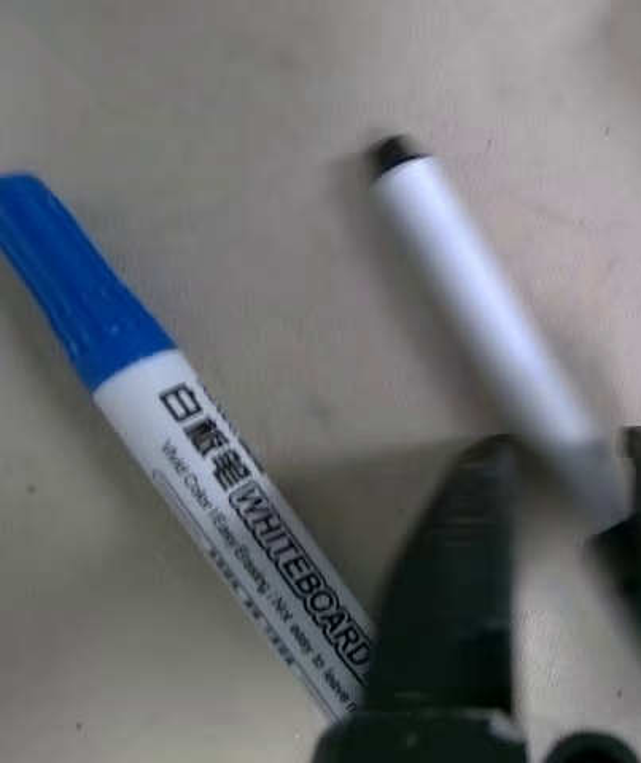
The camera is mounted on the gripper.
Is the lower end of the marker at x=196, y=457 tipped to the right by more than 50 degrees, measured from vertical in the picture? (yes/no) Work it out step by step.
Ends: lower x=367, y=697; upper x=0, y=177
Result: No.
